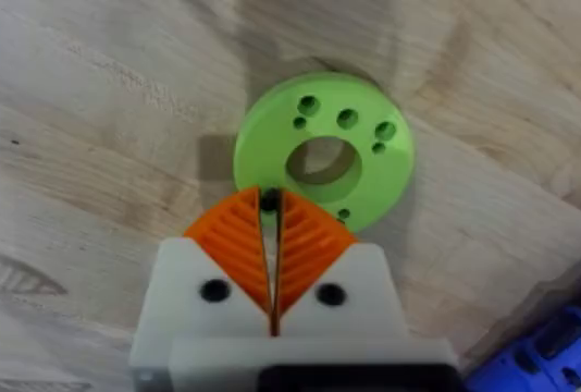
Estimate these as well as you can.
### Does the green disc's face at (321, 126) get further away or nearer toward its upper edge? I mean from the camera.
Nearer.

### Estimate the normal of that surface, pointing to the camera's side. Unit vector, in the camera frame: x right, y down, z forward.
x=0.05, y=0.52, z=-0.85

